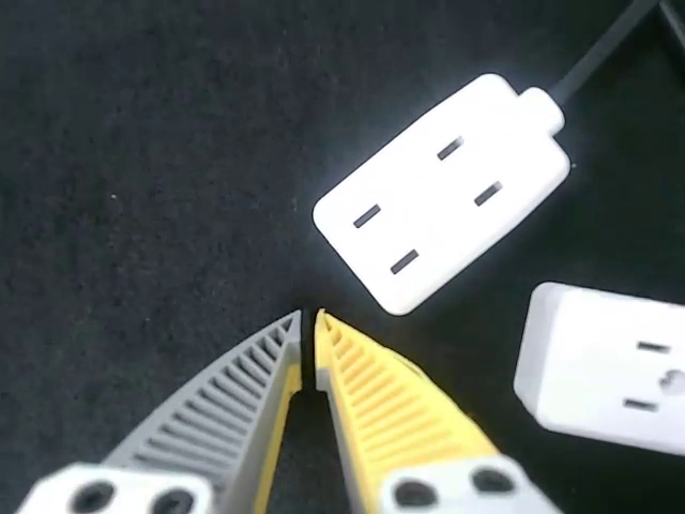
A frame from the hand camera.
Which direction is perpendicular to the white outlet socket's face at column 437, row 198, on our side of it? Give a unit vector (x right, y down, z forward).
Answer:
[-0.03, -0.04, -1.00]
